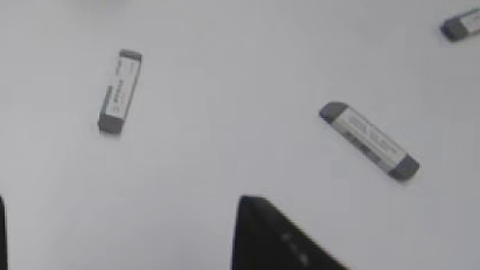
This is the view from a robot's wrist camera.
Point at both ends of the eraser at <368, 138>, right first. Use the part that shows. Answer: <412, 176> and <326, 103>
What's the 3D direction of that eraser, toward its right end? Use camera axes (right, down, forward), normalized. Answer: x=0.71, y=0.69, z=-0.17
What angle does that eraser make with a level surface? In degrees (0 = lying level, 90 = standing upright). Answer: 0 degrees
